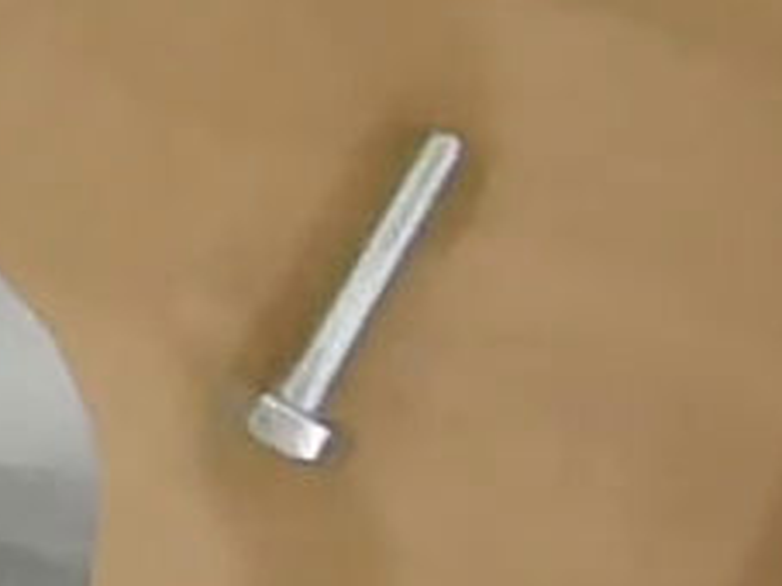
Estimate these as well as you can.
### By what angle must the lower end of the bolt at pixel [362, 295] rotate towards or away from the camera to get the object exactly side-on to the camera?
turn it 3° away from the camera

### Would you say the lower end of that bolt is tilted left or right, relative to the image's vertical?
left

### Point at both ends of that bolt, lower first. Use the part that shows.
[272, 454] and [453, 132]

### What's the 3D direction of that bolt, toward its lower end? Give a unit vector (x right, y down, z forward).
[-0.48, 0.88, -0.06]

